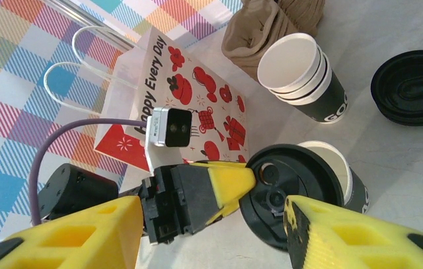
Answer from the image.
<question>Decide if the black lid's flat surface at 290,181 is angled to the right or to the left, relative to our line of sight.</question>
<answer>left</answer>
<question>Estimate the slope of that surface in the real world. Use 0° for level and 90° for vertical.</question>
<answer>19°</answer>
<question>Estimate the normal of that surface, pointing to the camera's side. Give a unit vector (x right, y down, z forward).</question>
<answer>x=-0.60, y=-0.09, z=-0.79</answer>
